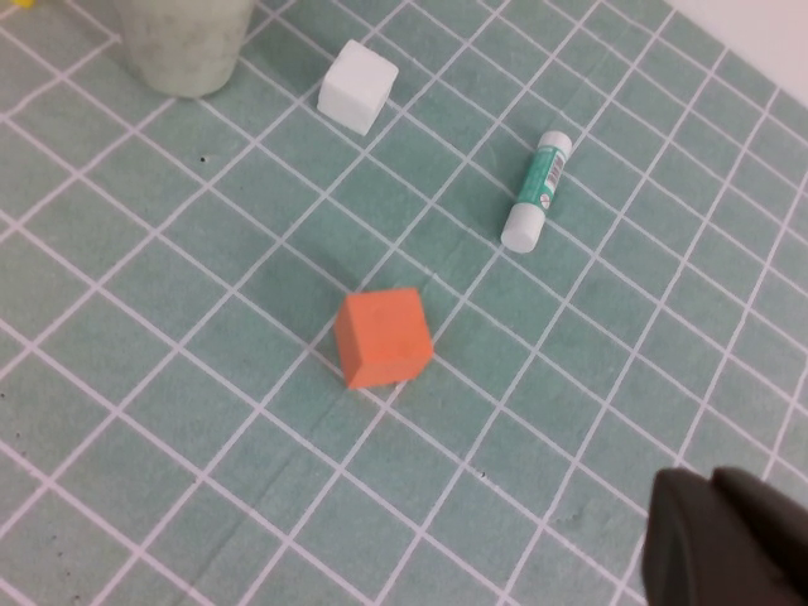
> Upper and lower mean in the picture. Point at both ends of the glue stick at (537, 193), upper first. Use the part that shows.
(561, 132) and (513, 251)
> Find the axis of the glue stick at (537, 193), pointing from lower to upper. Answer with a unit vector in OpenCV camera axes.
x=0.37, y=-0.78, z=0.51
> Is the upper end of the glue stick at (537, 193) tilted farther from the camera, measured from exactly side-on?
Yes.
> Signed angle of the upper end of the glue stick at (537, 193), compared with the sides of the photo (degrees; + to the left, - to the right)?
-22
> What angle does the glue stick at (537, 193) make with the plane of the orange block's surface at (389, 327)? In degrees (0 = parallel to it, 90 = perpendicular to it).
2 degrees.
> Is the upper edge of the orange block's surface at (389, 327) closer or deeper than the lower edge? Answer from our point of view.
Deeper.
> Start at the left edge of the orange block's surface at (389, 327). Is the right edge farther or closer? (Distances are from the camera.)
Farther.
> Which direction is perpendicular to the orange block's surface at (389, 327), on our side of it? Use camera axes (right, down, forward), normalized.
x=0.30, y=-0.39, z=-0.87
